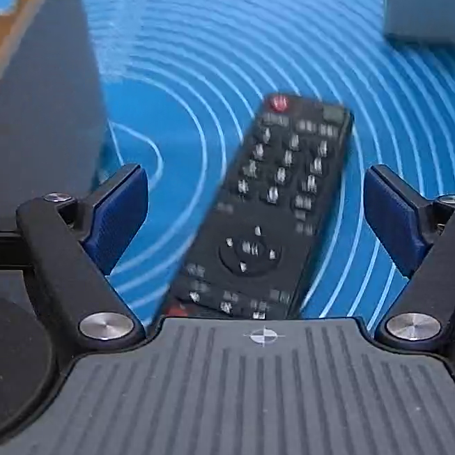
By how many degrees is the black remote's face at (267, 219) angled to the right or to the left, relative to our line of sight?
Left by 1 degree
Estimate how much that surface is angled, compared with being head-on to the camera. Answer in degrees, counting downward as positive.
-34
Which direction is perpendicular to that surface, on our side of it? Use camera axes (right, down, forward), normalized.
[-0.07, -0.54, -0.84]
